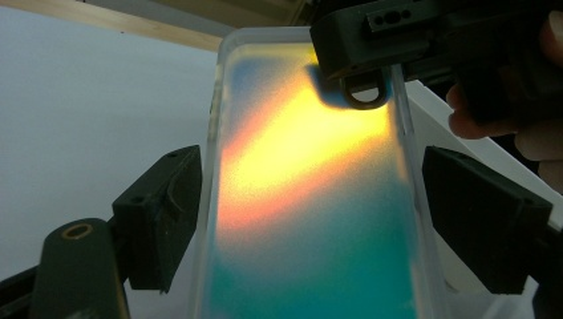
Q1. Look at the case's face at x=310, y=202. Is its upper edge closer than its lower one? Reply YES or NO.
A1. NO

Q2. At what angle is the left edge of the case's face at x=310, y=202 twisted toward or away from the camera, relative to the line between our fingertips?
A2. away from the camera by 2°

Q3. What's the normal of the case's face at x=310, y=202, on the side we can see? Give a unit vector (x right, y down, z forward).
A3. (-0.03, -0.48, -0.87)

